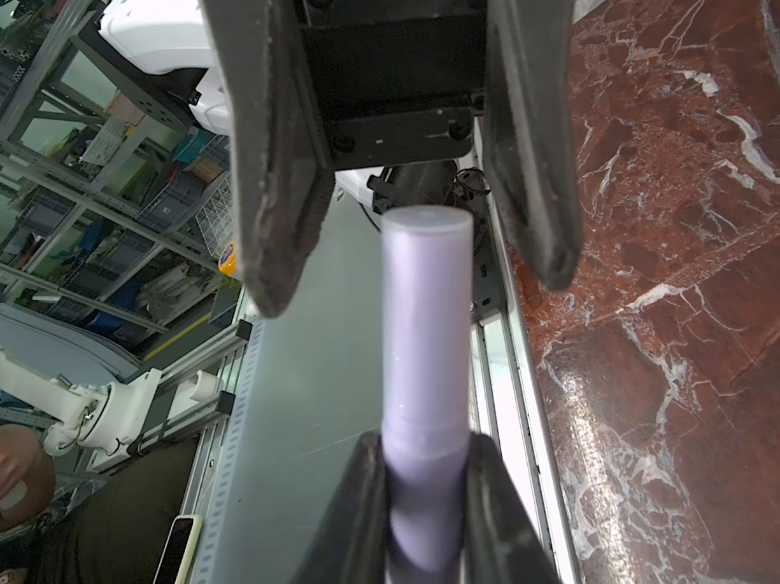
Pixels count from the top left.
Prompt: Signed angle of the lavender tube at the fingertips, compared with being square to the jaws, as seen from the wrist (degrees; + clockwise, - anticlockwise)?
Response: 0

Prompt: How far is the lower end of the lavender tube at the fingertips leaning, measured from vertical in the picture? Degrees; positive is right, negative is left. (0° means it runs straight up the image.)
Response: 0

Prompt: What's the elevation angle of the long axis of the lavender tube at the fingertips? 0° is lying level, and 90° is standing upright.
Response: 35°

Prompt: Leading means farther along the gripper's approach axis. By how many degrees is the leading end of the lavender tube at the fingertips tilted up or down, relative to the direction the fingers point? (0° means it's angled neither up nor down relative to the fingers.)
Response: 70° up

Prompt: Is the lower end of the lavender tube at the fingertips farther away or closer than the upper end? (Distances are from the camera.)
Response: farther away

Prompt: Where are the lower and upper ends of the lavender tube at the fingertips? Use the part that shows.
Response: column 426, row 583 and column 426, row 206

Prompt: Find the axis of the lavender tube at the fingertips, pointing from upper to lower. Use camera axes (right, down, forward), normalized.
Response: (0.01, 0.96, 0.29)

